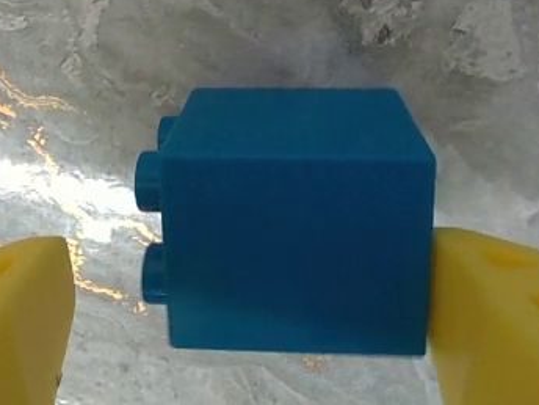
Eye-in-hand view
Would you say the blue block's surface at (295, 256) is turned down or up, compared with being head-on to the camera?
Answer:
down
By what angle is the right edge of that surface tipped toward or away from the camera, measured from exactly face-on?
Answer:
away by 3°
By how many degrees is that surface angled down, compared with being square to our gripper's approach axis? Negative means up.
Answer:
-16
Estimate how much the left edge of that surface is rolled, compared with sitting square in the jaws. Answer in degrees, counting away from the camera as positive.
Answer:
2
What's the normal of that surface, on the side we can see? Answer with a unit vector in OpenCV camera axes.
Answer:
[0.00, 0.43, -0.90]
